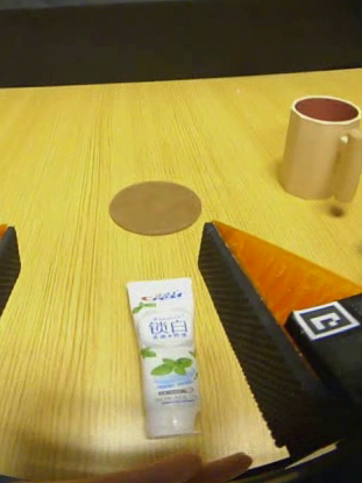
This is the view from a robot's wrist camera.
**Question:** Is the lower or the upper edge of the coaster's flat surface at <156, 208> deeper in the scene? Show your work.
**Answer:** Normal (right, down, forward): (0.03, -0.66, -0.75)
Result: the upper edge

